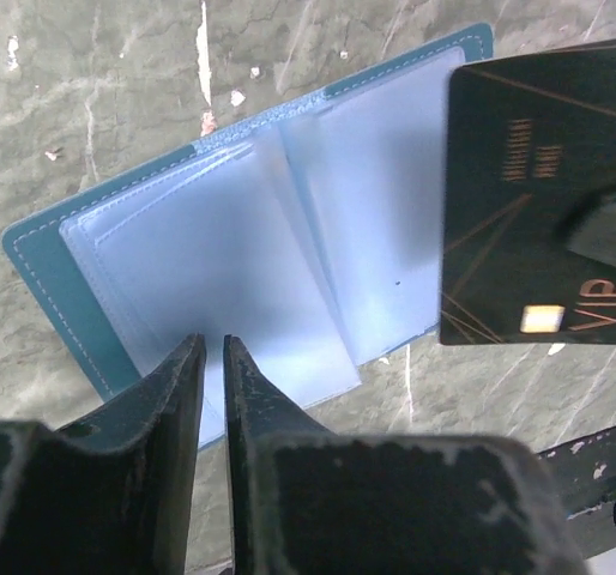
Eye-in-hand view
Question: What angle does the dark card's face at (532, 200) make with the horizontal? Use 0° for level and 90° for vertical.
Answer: 36 degrees.

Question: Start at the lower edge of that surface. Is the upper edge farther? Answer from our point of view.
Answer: No.

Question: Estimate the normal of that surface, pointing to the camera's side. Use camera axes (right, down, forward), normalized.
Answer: x=-0.10, y=0.65, z=-0.76

